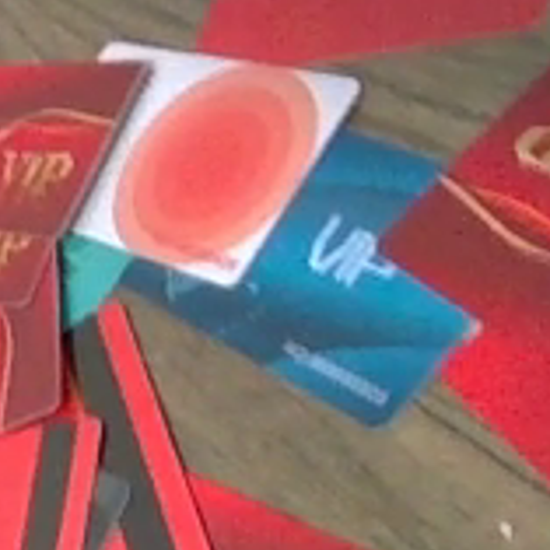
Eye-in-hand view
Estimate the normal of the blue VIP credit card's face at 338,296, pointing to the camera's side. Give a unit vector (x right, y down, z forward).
(-0.56, -0.42, -0.71)
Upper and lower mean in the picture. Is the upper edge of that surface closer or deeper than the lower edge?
Deeper
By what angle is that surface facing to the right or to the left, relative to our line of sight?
36 deg left
